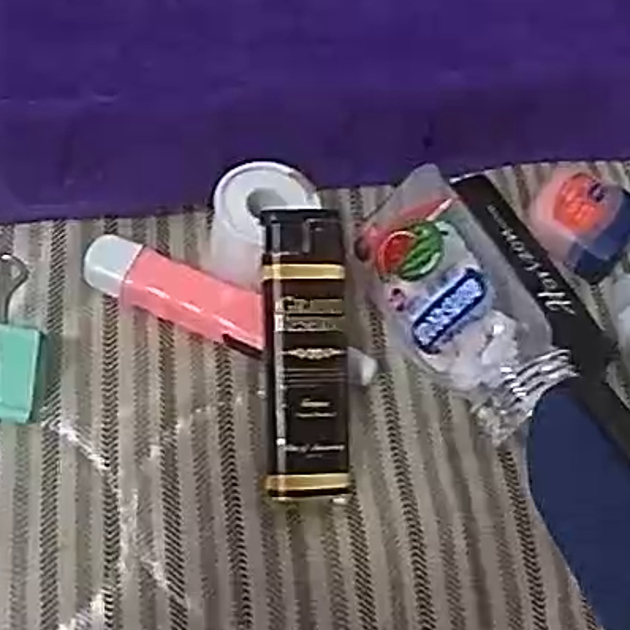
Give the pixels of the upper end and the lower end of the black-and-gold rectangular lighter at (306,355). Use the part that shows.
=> (303,209) and (306,500)
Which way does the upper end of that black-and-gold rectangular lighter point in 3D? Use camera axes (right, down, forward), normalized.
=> (-0.02, -0.99, 0.12)
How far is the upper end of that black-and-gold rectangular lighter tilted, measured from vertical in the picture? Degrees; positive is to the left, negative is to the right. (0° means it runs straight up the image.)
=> 1
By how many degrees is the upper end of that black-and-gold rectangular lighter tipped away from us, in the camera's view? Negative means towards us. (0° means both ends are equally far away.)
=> 5
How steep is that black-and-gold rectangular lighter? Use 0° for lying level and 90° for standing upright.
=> 23°.
